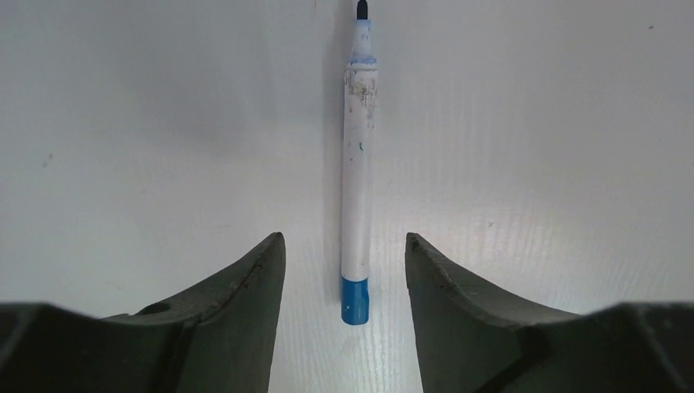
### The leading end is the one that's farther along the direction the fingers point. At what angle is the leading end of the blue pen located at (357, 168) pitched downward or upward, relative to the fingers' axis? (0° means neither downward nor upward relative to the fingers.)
64° up

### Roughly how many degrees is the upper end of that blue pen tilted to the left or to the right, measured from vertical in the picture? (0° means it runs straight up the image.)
2° right

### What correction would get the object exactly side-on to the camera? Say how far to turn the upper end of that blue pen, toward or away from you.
turn it 24° away from me

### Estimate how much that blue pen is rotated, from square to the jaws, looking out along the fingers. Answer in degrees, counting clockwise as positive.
2

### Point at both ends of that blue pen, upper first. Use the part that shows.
(363, 0) and (352, 325)

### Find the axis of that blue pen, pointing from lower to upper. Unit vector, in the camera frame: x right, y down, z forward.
x=0.02, y=-0.91, z=-0.41

